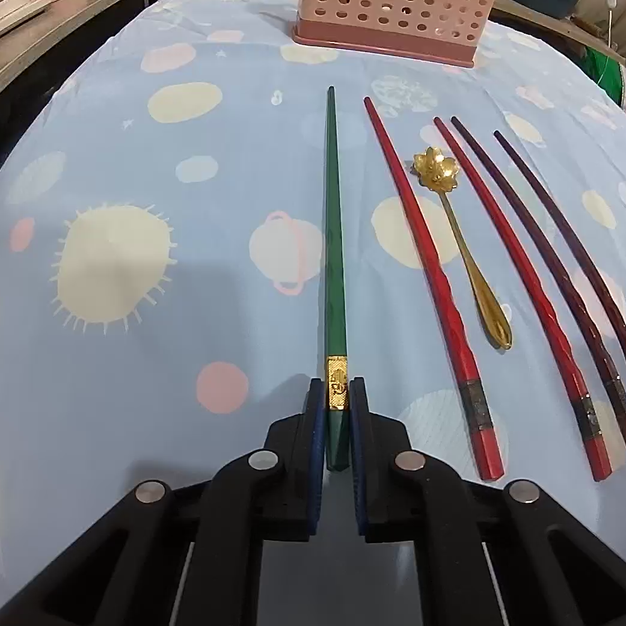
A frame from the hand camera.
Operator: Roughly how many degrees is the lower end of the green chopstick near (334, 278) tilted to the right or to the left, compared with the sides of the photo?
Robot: Right by 1°.
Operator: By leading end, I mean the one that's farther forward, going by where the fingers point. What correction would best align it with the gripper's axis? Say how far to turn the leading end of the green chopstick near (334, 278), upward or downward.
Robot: Turn it down by 42°.
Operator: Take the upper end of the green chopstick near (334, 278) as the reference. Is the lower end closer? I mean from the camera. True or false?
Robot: True.
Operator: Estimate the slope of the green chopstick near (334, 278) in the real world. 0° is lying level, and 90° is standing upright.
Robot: 2°.
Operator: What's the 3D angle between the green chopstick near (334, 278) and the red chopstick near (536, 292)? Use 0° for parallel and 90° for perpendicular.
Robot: 10°.
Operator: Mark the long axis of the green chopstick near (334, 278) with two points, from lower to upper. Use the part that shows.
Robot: (338, 470) and (330, 86)
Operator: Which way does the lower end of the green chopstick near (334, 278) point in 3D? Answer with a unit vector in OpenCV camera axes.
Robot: x=-0.01, y=0.87, z=-0.49
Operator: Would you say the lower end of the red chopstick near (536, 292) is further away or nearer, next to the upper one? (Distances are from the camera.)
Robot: Nearer.
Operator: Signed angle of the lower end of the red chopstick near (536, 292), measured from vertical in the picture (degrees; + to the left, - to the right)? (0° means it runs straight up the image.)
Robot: -25
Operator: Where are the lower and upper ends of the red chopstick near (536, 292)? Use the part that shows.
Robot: (603, 479) and (435, 118)
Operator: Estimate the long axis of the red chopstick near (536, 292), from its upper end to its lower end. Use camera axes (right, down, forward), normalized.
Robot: x=0.16, y=0.87, z=-0.47
